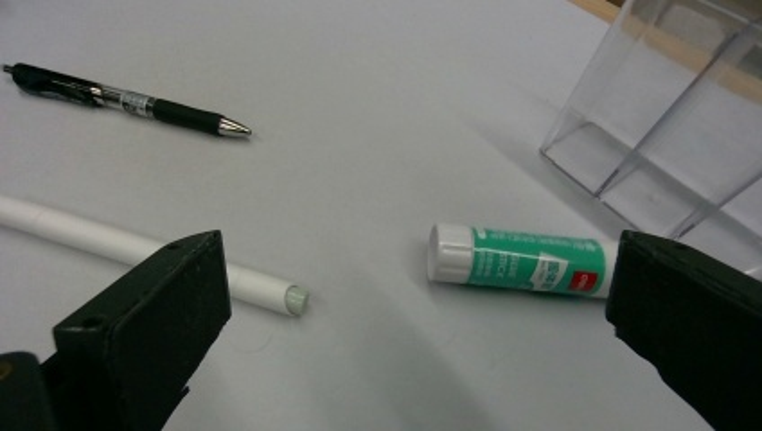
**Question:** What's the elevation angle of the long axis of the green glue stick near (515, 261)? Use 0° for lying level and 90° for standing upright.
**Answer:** 0 deg.

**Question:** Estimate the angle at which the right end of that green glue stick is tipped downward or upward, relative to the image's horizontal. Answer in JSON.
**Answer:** {"direction": "down", "degrees": 7}

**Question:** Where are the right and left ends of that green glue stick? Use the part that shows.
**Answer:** (615, 273) and (428, 251)

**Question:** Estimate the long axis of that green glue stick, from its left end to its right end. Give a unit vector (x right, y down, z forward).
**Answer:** (0.99, 0.12, 0.04)

